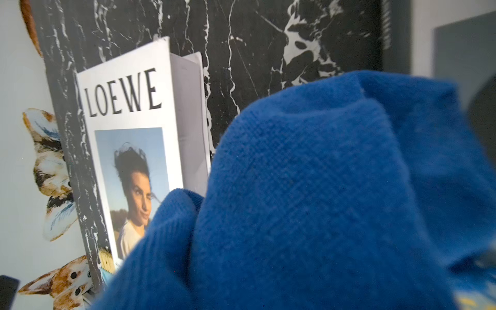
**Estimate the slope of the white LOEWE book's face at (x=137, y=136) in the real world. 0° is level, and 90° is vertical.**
2 degrees

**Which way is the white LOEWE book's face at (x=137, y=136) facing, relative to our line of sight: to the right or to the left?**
Left

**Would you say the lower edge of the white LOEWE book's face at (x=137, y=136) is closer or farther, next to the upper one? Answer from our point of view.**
Farther

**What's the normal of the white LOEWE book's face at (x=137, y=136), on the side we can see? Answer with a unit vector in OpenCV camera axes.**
(-0.43, 0.22, -0.88)

